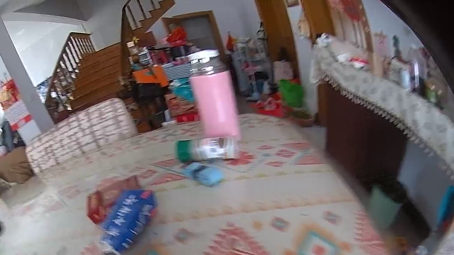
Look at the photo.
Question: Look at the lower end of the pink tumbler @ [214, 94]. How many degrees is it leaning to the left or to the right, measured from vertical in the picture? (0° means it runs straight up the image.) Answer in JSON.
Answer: {"direction": "right", "degrees": 10}

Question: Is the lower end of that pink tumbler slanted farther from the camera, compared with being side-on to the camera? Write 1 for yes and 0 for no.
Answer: 1

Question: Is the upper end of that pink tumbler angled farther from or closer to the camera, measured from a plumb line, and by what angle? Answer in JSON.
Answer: {"direction": "farther", "degrees": 4}

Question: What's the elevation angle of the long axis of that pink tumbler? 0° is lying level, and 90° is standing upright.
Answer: 85°

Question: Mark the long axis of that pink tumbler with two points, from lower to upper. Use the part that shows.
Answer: [221, 140] and [205, 50]

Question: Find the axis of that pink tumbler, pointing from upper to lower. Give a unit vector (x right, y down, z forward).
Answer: x=0.09, y=0.96, z=0.28

